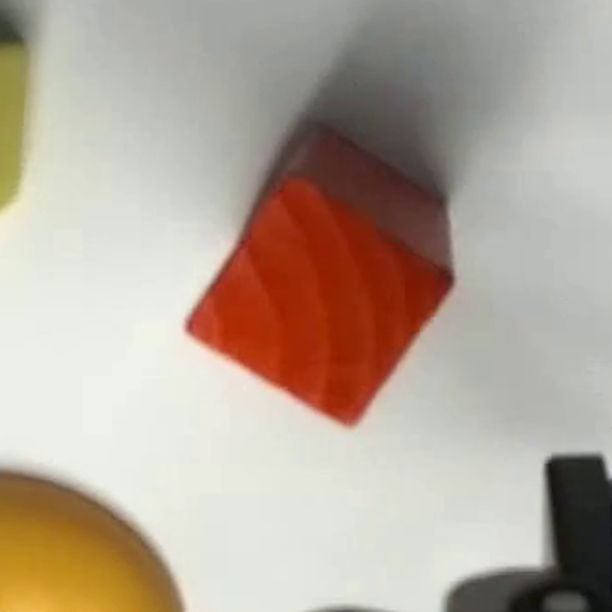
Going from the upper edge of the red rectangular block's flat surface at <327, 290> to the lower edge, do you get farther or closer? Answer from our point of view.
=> farther
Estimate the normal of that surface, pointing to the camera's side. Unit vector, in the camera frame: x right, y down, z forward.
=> x=0.02, y=0.24, z=-0.97
